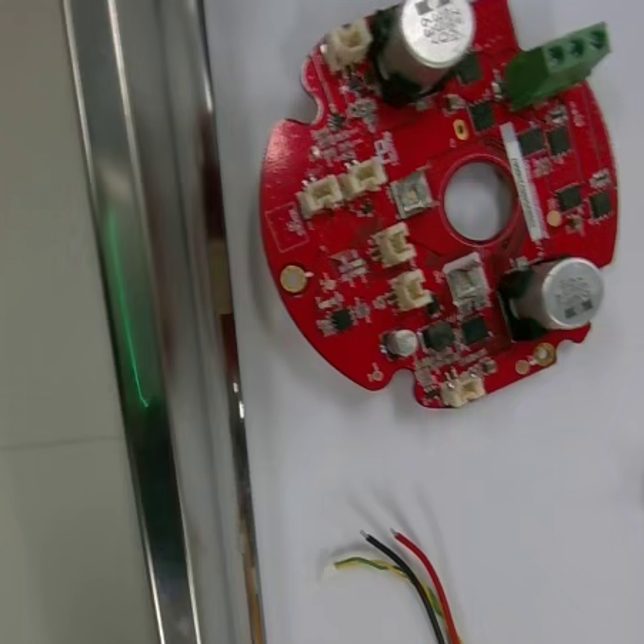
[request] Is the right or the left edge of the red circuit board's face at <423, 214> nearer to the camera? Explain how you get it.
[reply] Normal (right, down, forward): (0.22, -0.02, -0.97)
Result: the left edge
